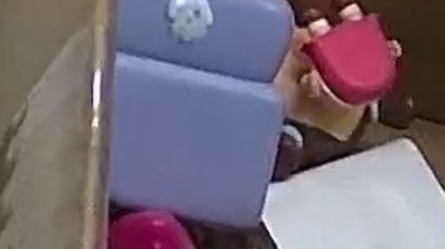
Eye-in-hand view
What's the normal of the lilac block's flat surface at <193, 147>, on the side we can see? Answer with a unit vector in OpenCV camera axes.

(0.33, 0.13, -0.94)

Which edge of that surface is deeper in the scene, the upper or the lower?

the lower edge

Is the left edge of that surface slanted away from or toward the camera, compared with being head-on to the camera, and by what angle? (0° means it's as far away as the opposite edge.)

18° toward the camera

